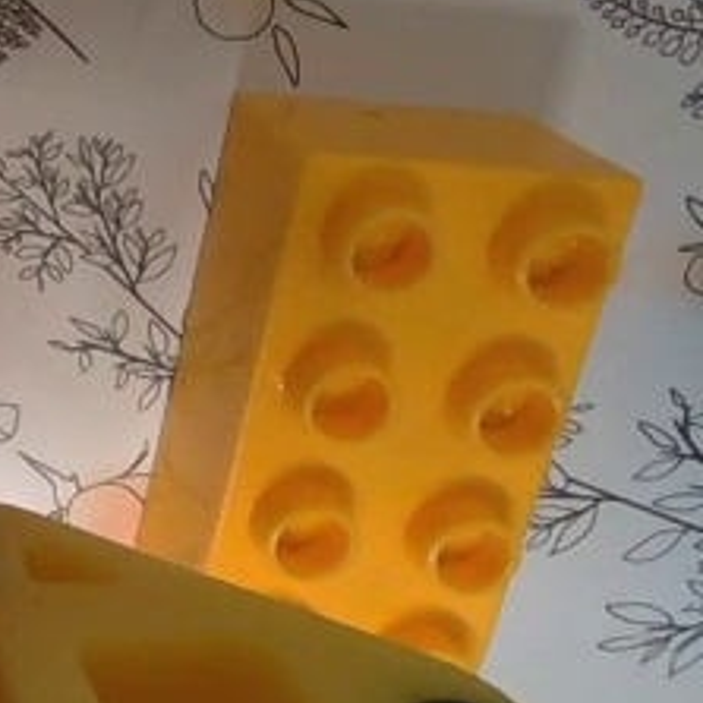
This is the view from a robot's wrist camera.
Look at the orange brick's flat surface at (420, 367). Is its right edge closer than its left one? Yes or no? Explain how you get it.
Normal (right, down, forward): (0.37, 0.45, -0.81)
Result: no

